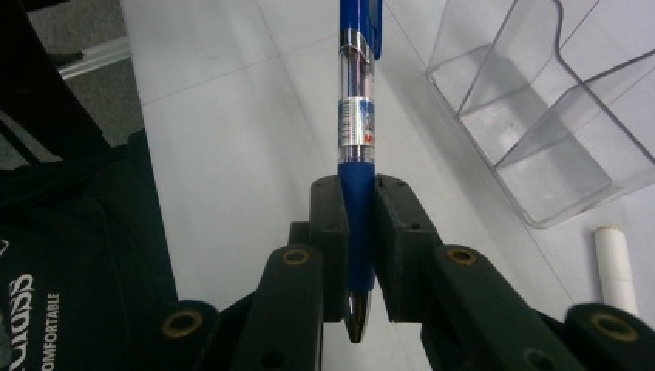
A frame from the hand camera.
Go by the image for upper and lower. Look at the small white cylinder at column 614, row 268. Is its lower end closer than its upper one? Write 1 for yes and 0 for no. 1
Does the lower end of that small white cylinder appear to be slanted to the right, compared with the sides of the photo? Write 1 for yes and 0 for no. 1
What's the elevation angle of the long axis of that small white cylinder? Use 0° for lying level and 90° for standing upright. 1 deg
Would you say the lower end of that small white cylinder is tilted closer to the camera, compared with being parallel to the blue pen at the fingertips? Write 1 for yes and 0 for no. 1
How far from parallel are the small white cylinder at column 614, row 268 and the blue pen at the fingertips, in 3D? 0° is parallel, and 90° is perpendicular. 23 deg
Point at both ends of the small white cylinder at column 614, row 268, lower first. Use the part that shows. column 621, row 313 and column 608, row 226
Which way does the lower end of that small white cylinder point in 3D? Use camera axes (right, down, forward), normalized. (-0.13, 0.94, -0.32)
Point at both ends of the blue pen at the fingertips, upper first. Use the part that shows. column 356, row 0 and column 359, row 342
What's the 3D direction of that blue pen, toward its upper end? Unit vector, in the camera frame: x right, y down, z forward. (-0.01, -1.00, -0.04)
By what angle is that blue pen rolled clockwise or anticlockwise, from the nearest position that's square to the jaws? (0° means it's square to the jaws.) 1 deg anticlockwise
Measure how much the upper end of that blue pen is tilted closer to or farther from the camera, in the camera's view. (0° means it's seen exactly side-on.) 1 deg closer
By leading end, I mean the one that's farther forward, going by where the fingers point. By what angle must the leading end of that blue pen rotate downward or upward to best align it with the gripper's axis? turn it 75 deg down
